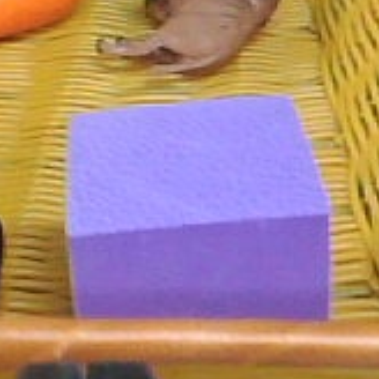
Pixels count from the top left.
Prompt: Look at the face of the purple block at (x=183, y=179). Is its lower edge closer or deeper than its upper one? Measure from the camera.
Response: closer

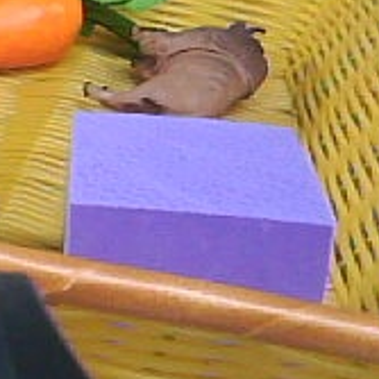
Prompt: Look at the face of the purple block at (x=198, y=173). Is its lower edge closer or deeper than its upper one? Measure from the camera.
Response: closer

